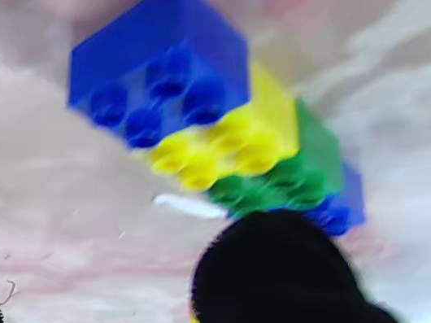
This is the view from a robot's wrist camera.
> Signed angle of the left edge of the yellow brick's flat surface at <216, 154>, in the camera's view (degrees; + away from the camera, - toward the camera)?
-4
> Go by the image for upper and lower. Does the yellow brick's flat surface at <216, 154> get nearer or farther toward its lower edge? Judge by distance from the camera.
Farther
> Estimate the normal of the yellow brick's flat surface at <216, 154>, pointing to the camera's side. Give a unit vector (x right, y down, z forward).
(0.04, 0.84, -0.55)
